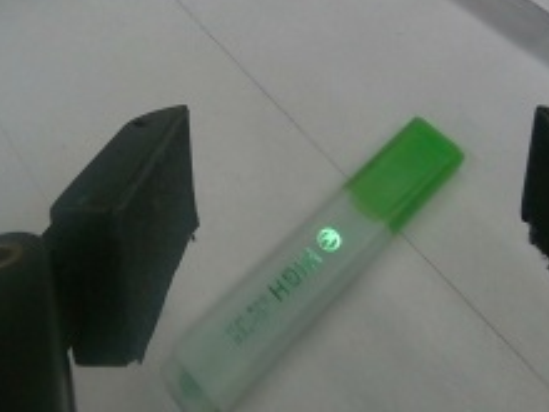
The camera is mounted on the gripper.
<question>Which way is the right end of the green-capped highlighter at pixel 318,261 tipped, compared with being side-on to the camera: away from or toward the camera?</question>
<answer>Away.</answer>
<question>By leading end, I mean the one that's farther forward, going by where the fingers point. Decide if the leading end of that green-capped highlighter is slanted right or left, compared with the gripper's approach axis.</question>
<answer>Right.</answer>
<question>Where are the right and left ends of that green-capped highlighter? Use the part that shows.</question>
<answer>444,135 and 176,401</answer>
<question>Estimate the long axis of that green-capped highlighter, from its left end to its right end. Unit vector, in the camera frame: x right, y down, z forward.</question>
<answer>x=0.73, y=-0.66, z=0.16</answer>
